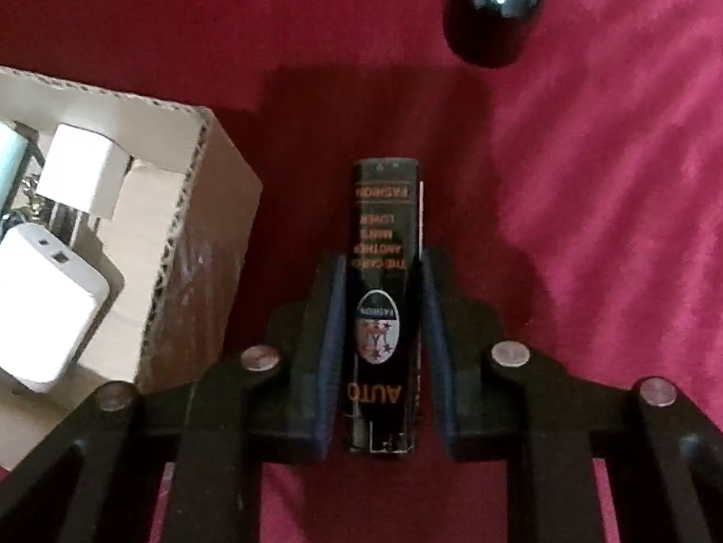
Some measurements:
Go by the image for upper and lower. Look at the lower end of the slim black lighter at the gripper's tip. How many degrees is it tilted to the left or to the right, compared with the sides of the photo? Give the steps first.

Ends: lower x=379, y=456; upper x=389, y=158
Result: to the left by 2 deg

